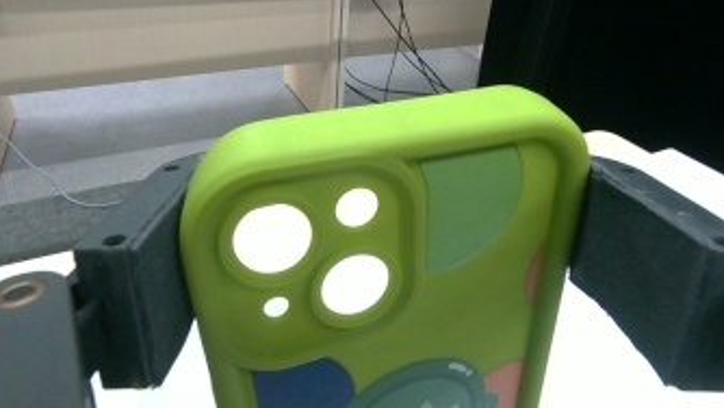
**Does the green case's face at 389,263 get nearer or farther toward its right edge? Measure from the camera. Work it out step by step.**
Normal (right, down, forward): [0.23, 0.44, -0.87]
Result: Farther.

